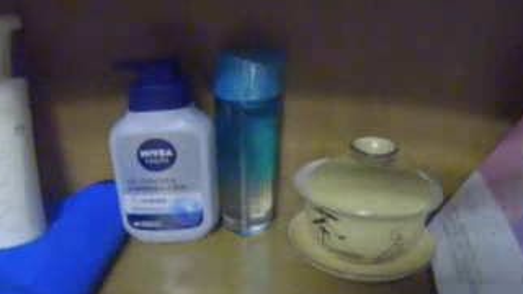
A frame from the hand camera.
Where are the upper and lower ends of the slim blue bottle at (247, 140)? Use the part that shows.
(251, 46) and (247, 236)
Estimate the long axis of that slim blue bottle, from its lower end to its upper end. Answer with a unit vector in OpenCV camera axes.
[0.01, -0.90, -0.43]
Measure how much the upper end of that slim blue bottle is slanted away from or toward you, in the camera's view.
toward me by 26°
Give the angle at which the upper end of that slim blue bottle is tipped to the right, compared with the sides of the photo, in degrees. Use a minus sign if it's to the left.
1
